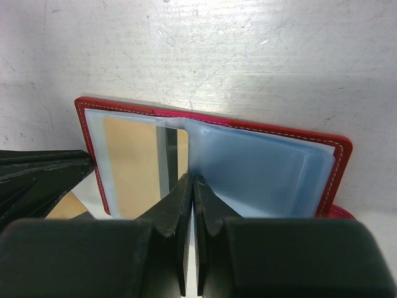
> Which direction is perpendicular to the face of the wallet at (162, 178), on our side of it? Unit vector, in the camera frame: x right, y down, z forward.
(-0.33, 0.46, -0.82)
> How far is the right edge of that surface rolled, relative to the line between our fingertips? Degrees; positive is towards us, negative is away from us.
19
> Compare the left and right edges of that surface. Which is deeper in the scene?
The left edge
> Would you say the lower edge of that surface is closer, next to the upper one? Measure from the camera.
No
